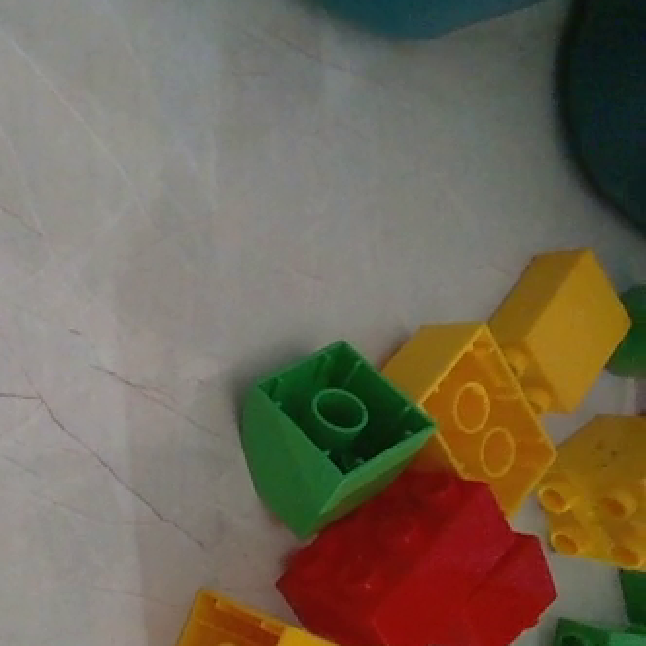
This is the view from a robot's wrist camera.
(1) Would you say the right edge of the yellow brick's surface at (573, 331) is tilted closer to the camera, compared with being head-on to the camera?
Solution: No.
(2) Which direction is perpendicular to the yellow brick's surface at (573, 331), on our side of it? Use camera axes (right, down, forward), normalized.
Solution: x=0.68, y=-0.04, z=-0.73
